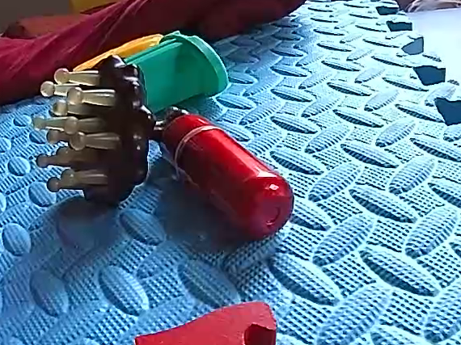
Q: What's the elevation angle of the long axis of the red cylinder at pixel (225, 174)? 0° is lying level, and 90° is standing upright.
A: 11°
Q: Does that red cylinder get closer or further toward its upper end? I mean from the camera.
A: further
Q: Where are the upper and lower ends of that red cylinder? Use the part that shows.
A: (170, 119) and (279, 229)
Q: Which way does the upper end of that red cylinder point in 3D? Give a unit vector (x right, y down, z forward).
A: (-0.53, -0.53, 0.67)
